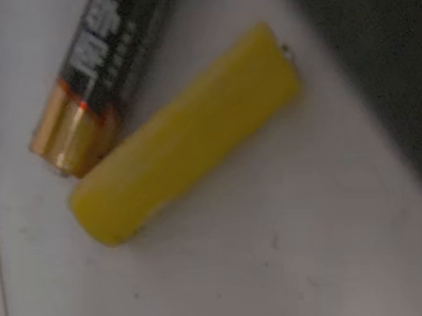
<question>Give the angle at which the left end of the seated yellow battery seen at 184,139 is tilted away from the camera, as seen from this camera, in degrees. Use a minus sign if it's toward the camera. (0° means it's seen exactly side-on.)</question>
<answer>13</answer>
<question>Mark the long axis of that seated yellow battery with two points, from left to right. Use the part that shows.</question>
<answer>84,228 and 284,50</answer>
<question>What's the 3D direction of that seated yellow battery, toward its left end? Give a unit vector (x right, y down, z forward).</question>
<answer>x=-0.76, y=0.62, z=0.21</answer>
